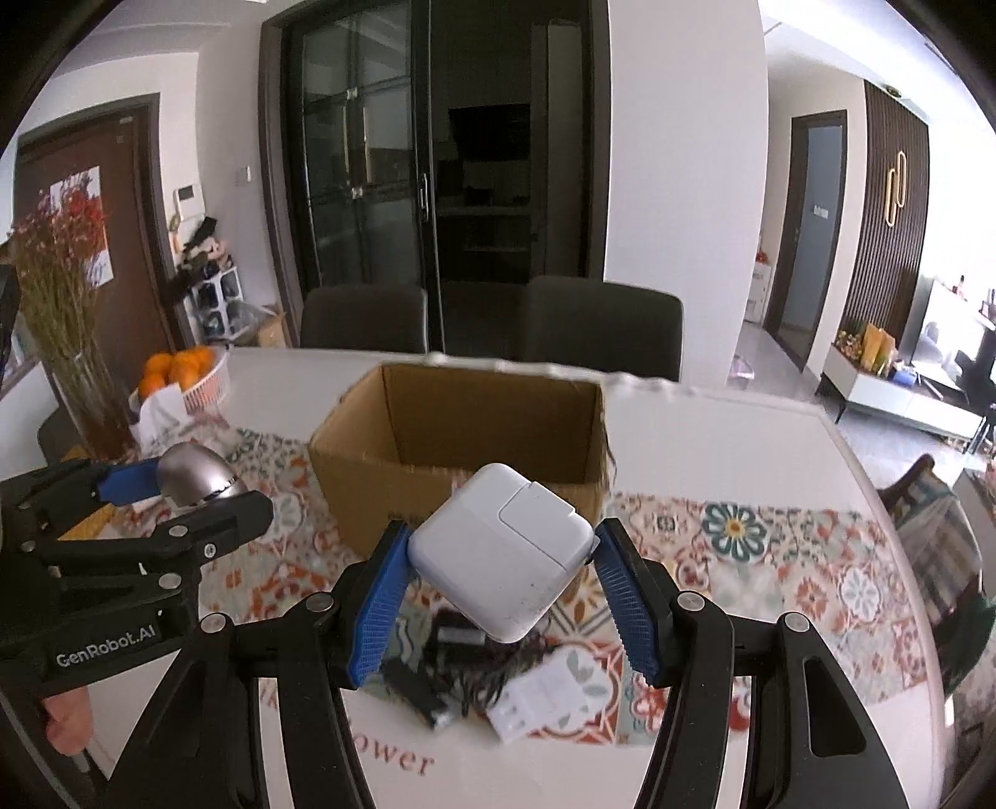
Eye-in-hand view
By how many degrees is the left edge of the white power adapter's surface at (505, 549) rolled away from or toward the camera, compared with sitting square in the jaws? 3° toward
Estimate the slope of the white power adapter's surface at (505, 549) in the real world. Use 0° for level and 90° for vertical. 22°
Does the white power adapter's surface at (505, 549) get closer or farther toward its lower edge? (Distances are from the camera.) closer
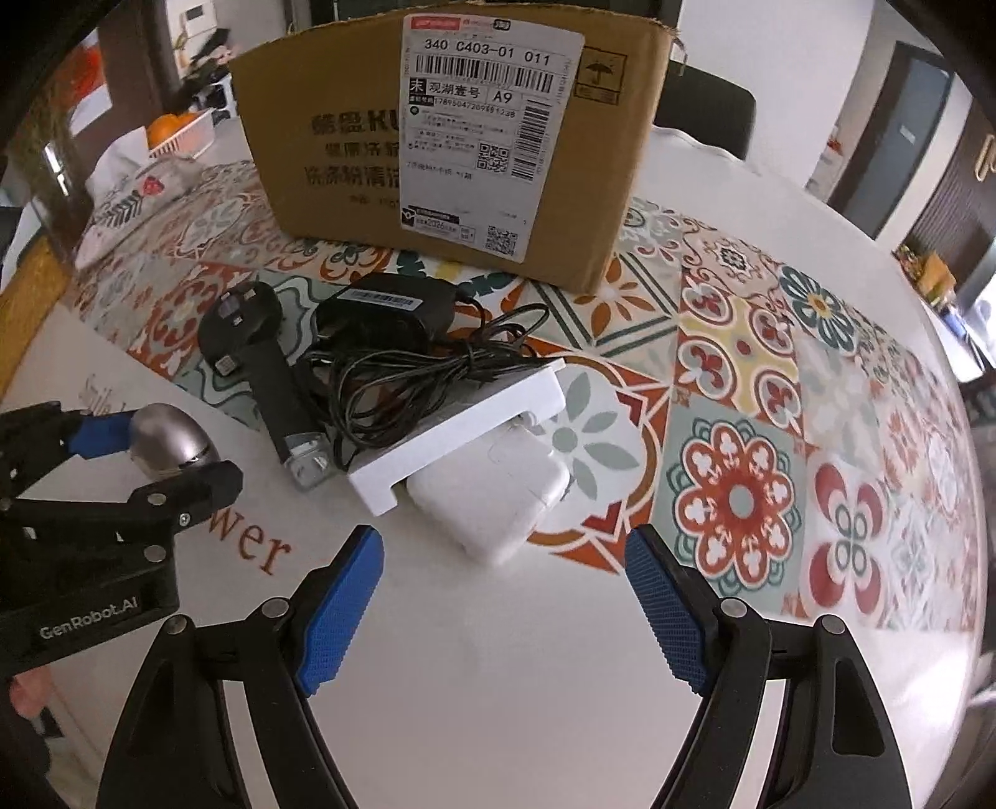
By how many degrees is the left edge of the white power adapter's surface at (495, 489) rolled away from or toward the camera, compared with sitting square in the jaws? 3° toward
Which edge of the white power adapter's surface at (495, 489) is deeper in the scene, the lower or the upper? upper
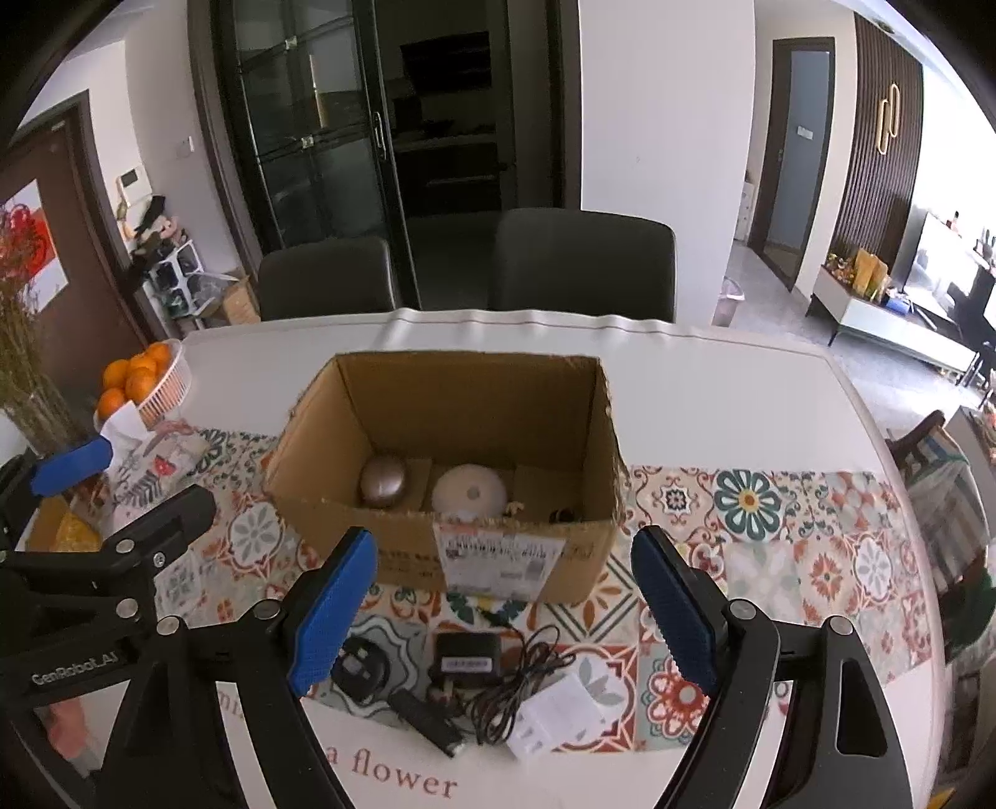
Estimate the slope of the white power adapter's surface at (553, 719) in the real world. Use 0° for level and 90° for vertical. 1°
